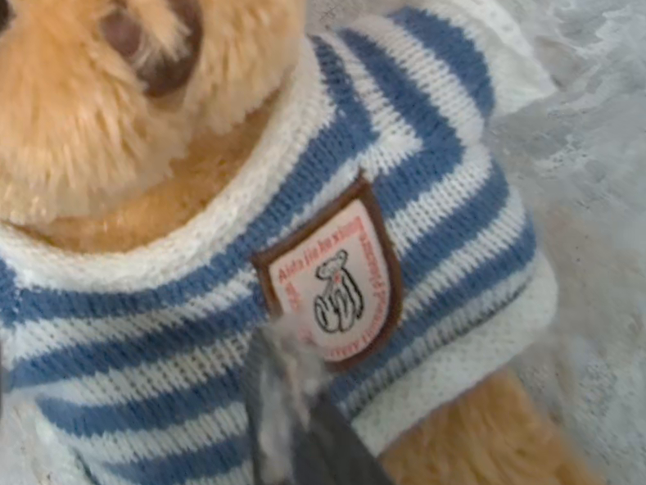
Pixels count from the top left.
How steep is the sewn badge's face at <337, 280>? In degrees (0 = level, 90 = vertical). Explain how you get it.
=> Normal (right, down, forward): [0.47, 0.33, -0.82]
Up: [0.15, -0.23, -0.96]
Result: 39 deg.
